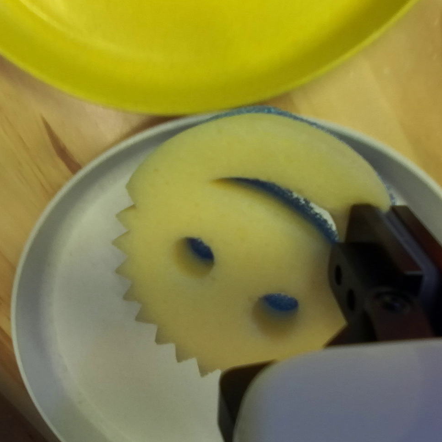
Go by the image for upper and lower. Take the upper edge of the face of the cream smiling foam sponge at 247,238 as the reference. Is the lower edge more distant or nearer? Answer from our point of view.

More distant.

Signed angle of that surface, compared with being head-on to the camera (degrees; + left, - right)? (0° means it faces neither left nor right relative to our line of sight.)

3

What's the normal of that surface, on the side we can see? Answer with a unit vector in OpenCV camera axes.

x=-0.10, y=0.41, z=-0.90

